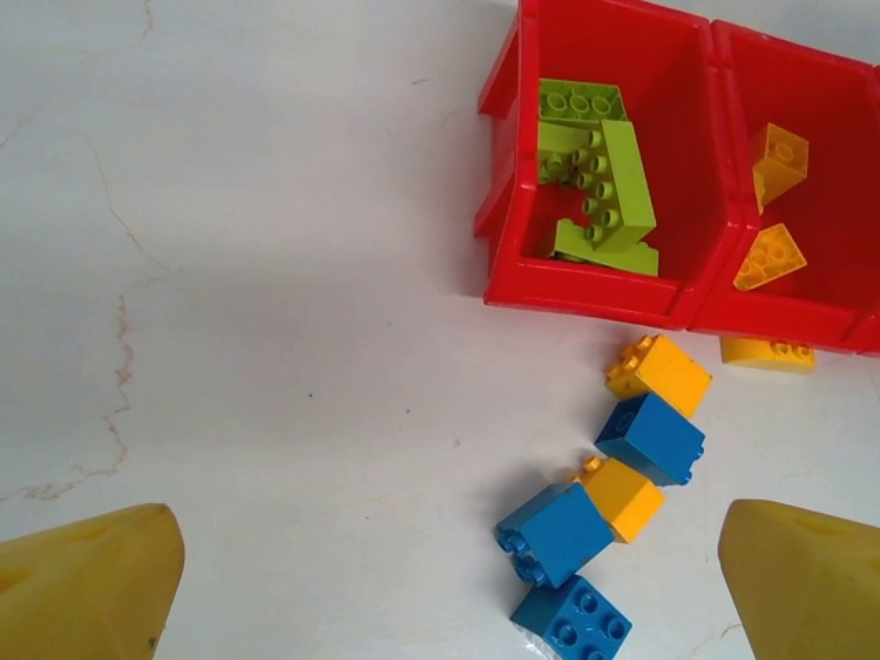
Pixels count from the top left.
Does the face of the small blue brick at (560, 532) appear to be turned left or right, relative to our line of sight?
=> right
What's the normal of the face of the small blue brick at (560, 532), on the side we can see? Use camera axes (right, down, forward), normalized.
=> (0.22, -0.31, -0.92)
